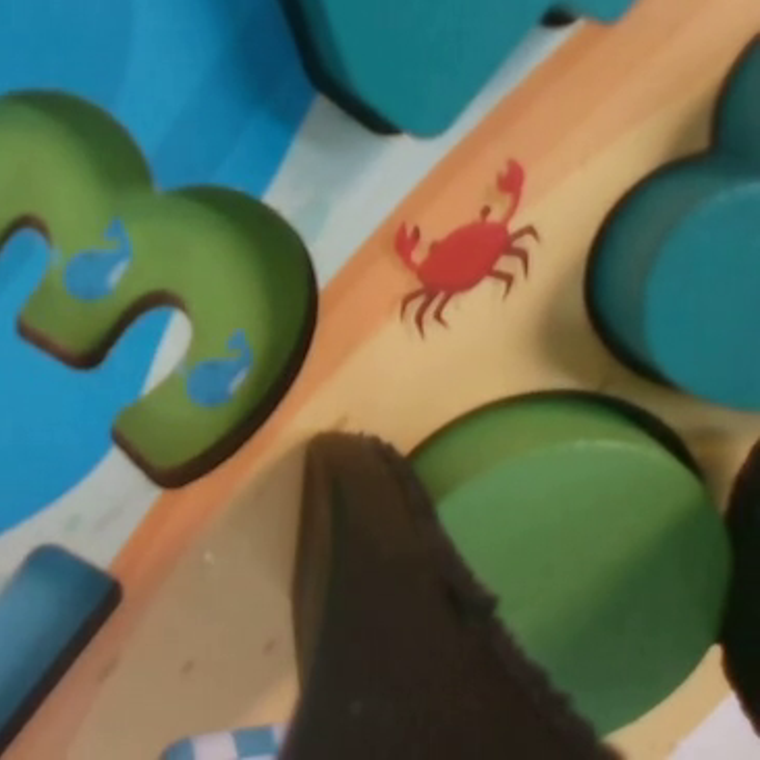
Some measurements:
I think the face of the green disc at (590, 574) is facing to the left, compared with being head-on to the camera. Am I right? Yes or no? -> No
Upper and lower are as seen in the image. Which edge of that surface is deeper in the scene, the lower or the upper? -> Lower
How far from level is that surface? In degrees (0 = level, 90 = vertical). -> 3 degrees
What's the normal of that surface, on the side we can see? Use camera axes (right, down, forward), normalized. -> (0.24, 0.44, -0.87)
